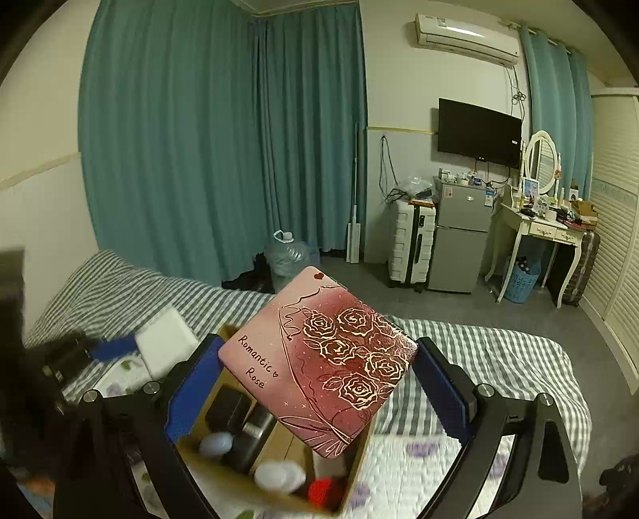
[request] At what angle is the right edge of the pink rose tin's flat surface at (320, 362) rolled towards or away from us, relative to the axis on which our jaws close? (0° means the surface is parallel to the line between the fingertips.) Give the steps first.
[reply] Normal (right, down, forward): [0.03, -0.59, -0.81]
Line between the fingertips: [1.00, 0.00, 0.00]
Result: away by 1 degree
